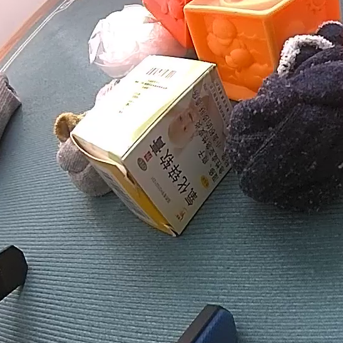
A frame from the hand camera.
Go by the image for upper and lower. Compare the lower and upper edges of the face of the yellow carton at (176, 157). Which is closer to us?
the upper edge
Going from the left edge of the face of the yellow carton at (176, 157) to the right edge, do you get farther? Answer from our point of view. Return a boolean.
true
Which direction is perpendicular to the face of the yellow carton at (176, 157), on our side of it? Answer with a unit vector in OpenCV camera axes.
[0.62, 0.27, -0.74]
